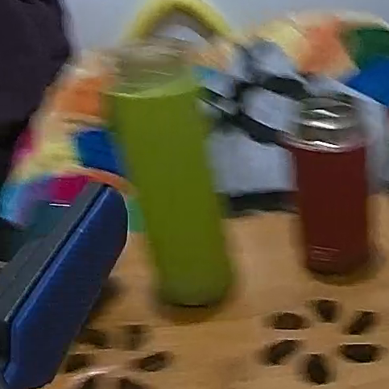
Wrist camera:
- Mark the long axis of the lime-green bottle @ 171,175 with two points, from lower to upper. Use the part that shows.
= 203,306 and 148,41
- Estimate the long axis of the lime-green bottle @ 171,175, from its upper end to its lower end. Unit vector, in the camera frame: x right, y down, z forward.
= (0.16, 0.86, 0.49)
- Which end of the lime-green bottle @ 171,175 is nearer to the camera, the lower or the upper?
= Upper.
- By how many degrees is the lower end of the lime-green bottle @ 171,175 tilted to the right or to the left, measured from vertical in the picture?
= 12 degrees right.
